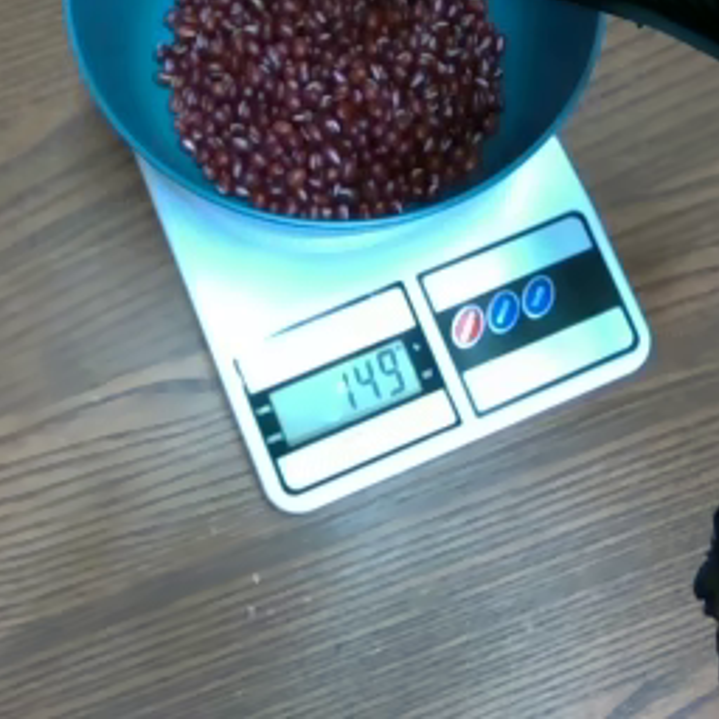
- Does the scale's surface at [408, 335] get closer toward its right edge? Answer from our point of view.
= no
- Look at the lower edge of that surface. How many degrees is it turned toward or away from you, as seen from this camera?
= toward by 3 degrees
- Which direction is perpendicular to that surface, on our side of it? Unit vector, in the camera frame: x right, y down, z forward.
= (0.11, -0.03, -0.99)
